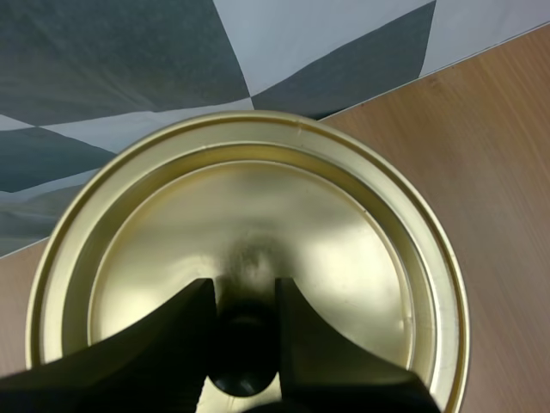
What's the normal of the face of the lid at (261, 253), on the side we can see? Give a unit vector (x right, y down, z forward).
x=-0.03, y=-0.13, z=-0.99

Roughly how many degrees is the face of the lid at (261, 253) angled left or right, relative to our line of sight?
left by 4°

